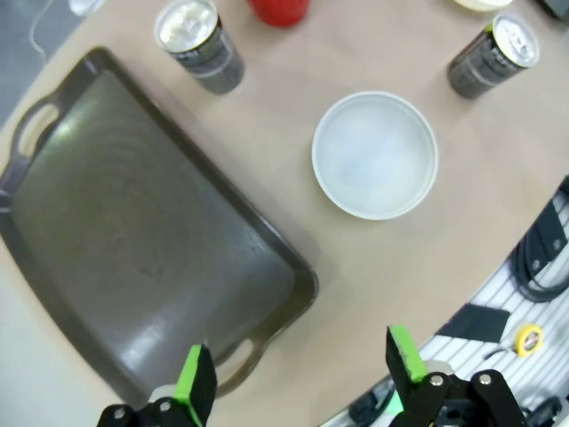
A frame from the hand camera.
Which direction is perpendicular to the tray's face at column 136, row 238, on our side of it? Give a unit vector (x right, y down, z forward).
(-0.05, 0.03, -1.00)
